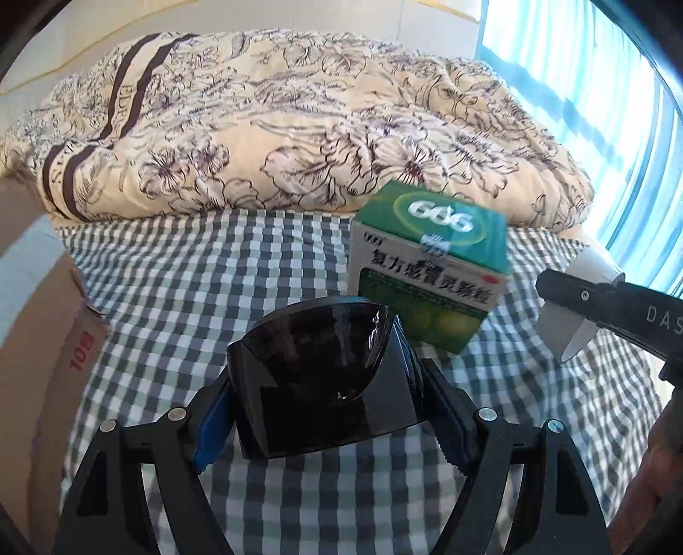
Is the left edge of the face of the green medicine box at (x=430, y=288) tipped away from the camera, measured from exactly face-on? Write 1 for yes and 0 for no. 1
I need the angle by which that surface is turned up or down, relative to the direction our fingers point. Down by 30°.
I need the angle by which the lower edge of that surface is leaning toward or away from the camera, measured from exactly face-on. Away from the camera by 39°.
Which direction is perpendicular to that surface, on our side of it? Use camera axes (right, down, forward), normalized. (-0.42, 0.60, -0.68)
